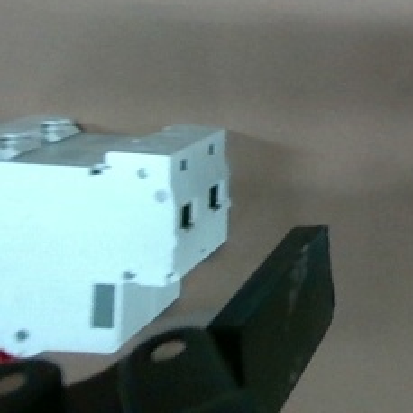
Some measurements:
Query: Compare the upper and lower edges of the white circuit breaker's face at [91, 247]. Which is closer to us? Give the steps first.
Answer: Normal (right, down, forward): (-0.44, 0.33, -0.84)
Result: upper
